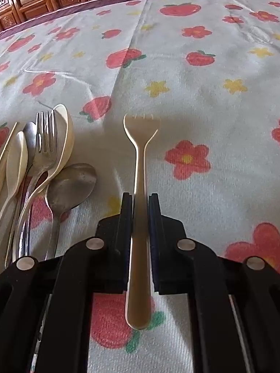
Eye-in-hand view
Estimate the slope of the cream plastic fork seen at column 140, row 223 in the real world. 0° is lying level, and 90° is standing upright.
11 degrees
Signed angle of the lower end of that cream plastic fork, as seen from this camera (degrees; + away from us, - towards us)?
-37
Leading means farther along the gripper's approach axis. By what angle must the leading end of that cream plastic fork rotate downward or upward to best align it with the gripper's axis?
turn it 27 degrees down
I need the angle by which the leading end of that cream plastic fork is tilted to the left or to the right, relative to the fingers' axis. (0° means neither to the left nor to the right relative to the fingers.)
0 degrees
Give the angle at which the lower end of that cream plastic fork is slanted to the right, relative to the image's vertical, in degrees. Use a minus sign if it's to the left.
0
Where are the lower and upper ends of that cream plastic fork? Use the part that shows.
column 140, row 329 and column 140, row 114
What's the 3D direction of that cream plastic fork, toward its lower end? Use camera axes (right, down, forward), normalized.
x=0.00, y=0.79, z=-0.61
